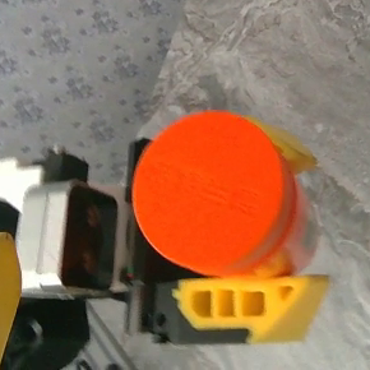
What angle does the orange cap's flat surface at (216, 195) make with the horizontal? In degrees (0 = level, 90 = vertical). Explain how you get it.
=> Normal (right, down, forward): (-0.29, -0.17, -0.94)
Up: (-0.79, -0.18, -0.59)
Result: 35°
